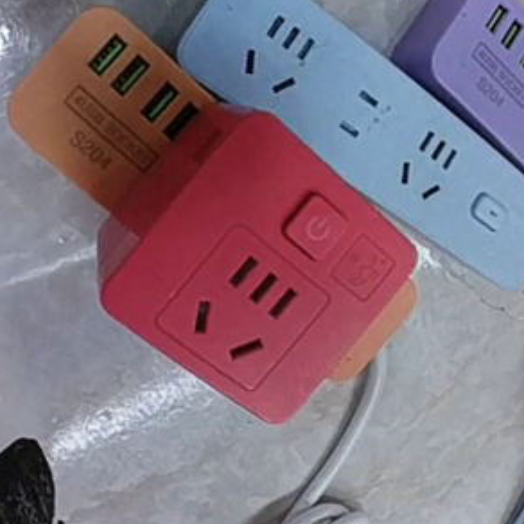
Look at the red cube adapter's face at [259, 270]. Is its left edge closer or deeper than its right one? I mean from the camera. closer
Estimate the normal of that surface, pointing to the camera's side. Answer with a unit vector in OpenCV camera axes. (0.25, 0.27, -0.93)
